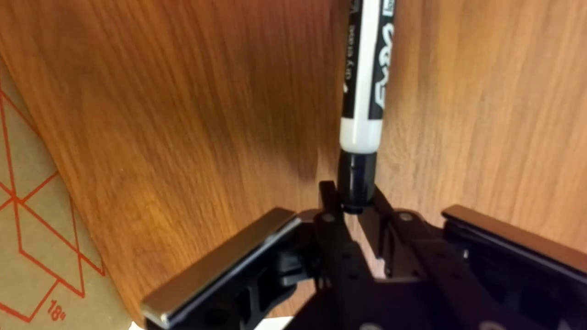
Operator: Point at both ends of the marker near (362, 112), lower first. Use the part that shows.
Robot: (351, 212) and (375, 0)
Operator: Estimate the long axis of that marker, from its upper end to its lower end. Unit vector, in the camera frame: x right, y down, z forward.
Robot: x=-0.03, y=0.91, z=0.40
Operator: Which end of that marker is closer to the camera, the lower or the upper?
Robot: upper
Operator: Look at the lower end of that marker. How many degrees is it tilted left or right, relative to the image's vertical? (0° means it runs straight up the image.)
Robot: left by 6 degrees
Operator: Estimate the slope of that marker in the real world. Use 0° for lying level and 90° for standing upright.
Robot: 3 degrees
